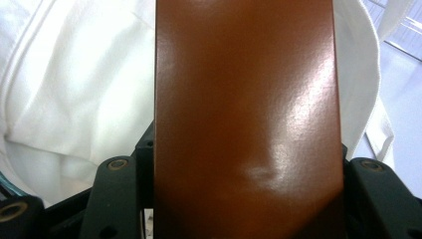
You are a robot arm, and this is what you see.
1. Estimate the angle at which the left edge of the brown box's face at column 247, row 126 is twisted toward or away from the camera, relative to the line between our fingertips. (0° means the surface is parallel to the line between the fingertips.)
2° away
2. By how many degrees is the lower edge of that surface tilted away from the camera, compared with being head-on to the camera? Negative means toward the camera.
-1
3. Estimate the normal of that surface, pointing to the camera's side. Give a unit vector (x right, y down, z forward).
[-0.03, -0.05, -1.00]
